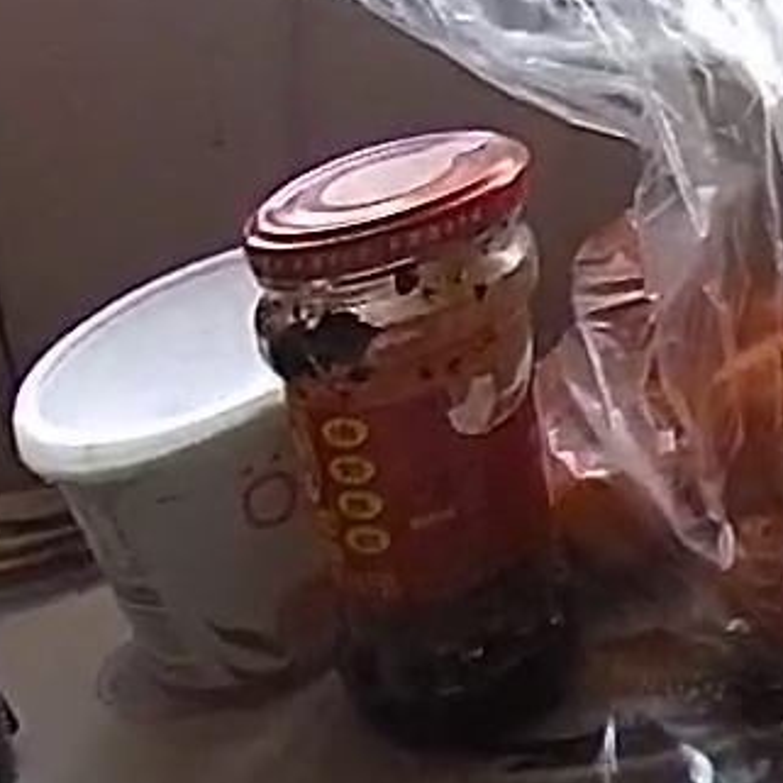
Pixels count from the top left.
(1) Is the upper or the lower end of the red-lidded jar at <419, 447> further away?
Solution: lower
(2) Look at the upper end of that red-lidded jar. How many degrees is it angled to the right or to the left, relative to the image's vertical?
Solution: left by 11 degrees
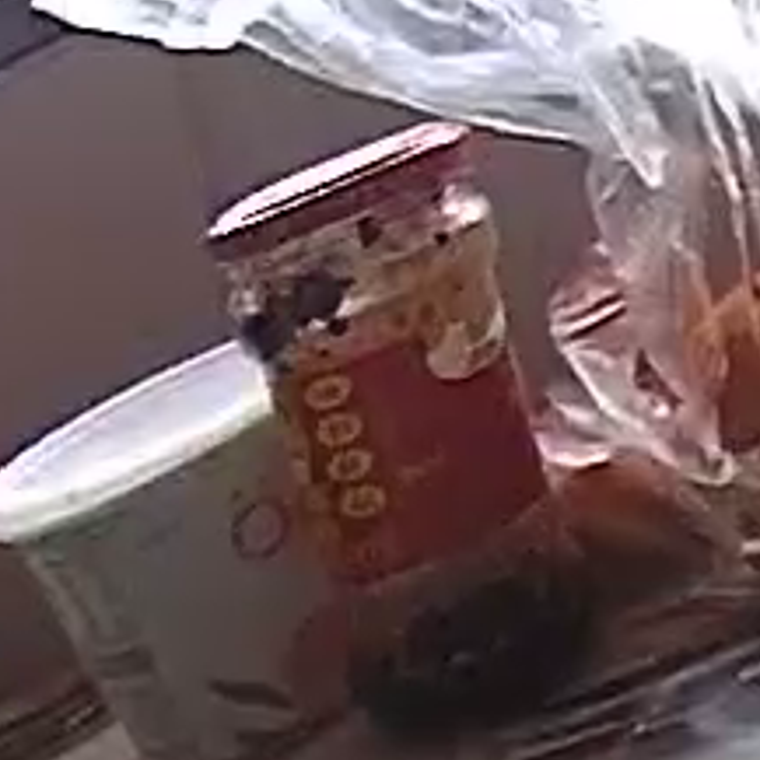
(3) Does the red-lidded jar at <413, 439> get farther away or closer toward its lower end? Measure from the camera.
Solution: farther away
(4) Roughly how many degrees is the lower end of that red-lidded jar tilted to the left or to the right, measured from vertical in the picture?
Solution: right by 17 degrees
